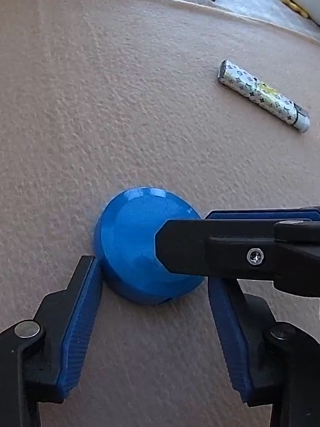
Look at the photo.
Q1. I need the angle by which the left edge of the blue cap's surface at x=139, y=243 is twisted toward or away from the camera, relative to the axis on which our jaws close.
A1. 17° toward the camera

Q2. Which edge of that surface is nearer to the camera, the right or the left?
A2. The left edge

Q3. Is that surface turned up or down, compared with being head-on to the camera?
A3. Up

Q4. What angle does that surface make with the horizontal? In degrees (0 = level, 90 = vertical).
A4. 6°

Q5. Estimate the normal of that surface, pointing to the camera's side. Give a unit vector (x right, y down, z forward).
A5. [0.31, -0.42, -0.85]

